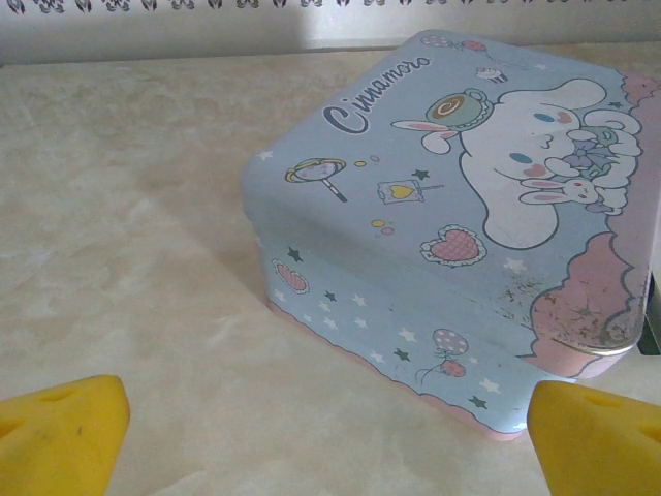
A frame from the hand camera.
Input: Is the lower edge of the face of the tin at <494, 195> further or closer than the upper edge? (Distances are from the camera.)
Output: closer
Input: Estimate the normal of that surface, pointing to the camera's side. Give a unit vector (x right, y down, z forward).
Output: x=0.01, y=-0.66, z=-0.75
